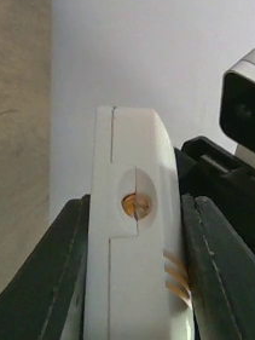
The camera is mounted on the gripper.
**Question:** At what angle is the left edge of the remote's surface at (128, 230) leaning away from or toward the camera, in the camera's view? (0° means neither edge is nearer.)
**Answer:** Away from the camera by 4°

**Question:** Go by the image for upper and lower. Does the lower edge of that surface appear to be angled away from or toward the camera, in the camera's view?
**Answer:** Toward the camera

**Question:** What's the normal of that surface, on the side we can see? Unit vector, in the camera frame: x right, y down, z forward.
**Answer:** (-0.06, -0.52, -0.85)

